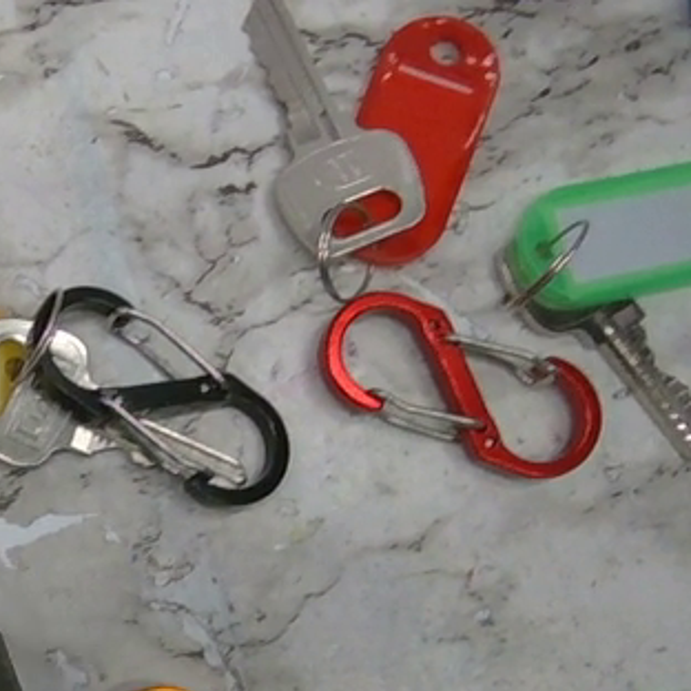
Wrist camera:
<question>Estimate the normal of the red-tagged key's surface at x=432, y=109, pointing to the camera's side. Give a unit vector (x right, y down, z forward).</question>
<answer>(0.33, -0.31, -0.89)</answer>
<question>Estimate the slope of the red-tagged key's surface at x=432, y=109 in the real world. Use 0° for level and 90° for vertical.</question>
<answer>4°</answer>
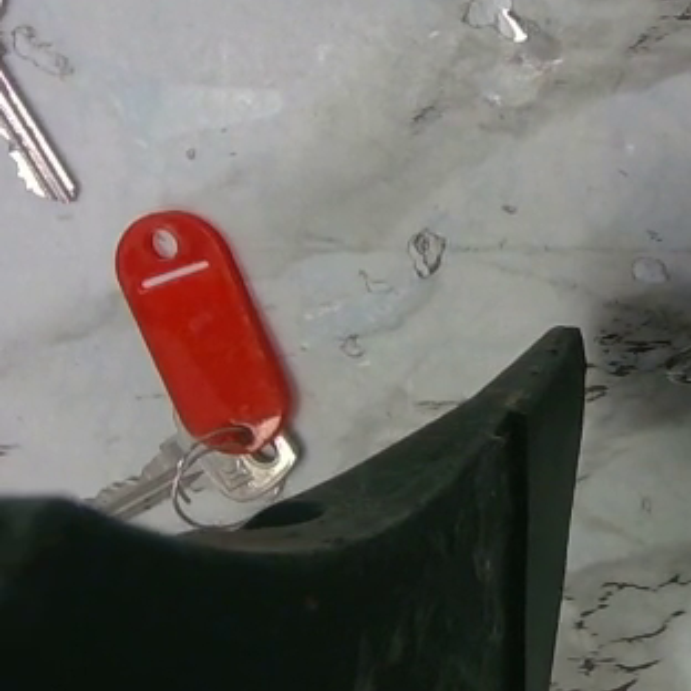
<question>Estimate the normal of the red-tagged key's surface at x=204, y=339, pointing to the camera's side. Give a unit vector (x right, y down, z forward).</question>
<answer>(-0.41, 0.29, -0.86)</answer>
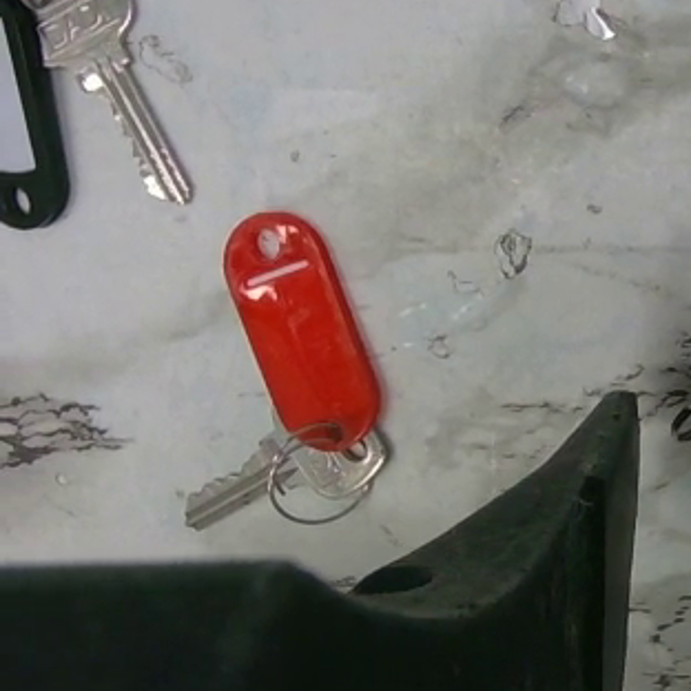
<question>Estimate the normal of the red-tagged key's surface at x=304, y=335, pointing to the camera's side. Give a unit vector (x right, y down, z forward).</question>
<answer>(-0.51, 0.20, -0.83)</answer>
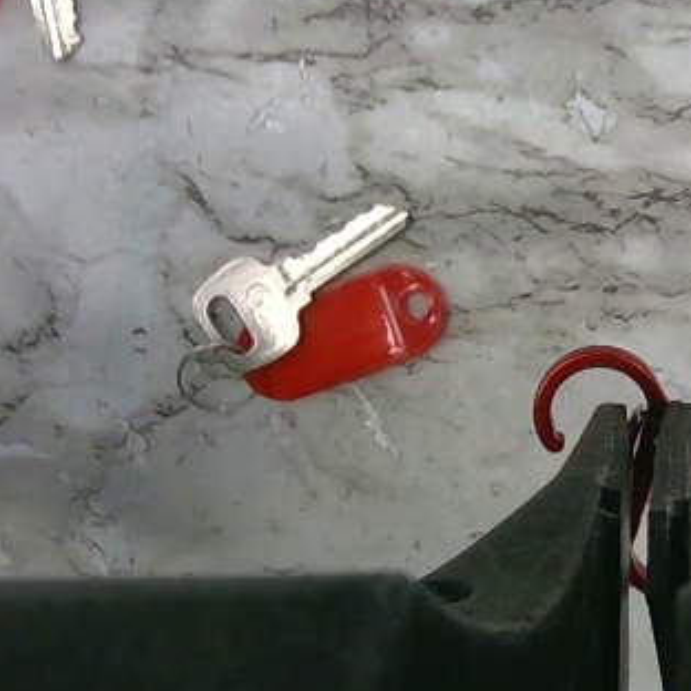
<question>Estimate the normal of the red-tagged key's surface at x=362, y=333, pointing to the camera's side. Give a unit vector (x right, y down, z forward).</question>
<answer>(-0.32, 0.07, -0.95)</answer>
